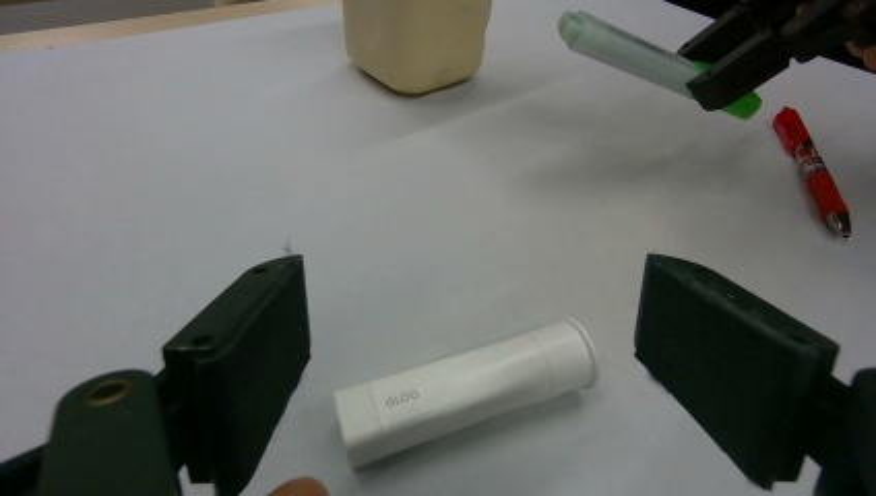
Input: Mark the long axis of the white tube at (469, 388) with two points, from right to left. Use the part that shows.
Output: (592, 345) and (343, 432)
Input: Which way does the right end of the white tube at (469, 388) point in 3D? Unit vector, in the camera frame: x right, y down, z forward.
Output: x=0.93, y=-0.24, z=0.27
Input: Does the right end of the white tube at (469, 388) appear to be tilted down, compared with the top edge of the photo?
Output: No.
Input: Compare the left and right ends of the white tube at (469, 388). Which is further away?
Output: The right end.
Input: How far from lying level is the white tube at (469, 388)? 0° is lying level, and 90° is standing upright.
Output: 4 degrees.
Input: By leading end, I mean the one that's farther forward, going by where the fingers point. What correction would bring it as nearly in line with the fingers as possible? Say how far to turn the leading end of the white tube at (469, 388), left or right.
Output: Turn it 71 degrees left.
